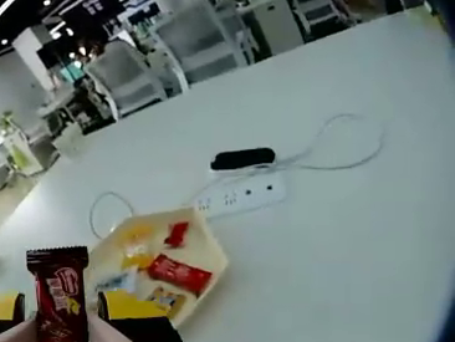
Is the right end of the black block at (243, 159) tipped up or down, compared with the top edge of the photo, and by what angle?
up by 8°
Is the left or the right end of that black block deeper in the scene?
left
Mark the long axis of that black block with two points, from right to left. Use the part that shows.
(275, 154) and (210, 163)
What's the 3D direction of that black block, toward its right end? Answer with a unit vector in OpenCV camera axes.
x=0.93, y=-0.10, z=-0.36
